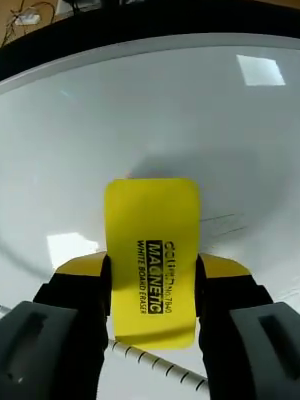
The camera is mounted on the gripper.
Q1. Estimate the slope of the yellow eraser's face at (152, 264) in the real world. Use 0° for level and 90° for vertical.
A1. 0°

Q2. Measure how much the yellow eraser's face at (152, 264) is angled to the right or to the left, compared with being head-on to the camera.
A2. 1° to the left

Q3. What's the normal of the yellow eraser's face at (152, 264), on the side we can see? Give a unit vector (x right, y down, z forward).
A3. [-0.03, 0.06, -1.00]

